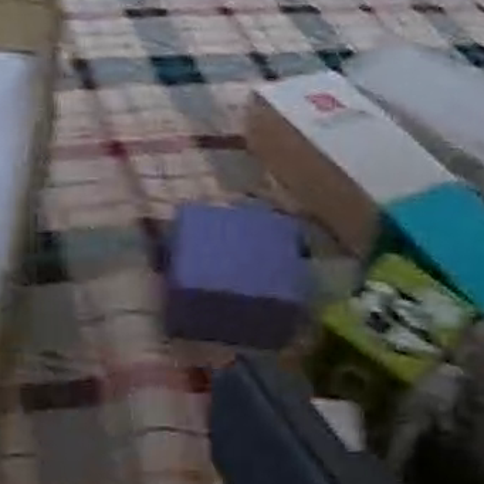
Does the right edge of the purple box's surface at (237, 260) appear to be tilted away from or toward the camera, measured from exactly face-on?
Away.
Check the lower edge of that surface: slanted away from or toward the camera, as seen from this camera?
Toward.
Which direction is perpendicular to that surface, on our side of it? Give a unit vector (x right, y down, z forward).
x=0.20, y=-0.75, z=-0.63
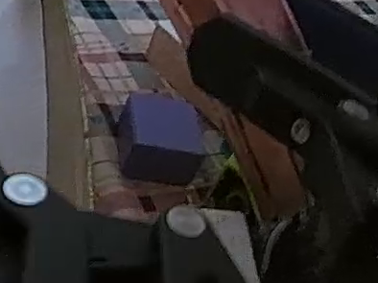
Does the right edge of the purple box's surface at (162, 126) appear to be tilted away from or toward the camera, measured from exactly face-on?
Away.
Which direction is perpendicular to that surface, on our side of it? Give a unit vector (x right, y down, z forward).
x=0.40, y=-0.72, z=-0.56
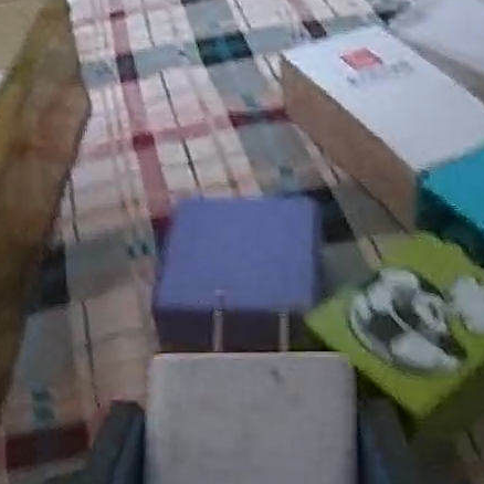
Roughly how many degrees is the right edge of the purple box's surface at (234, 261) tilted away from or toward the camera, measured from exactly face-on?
6 degrees toward.
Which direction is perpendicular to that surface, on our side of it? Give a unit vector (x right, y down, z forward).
x=-0.06, y=-0.70, z=-0.71
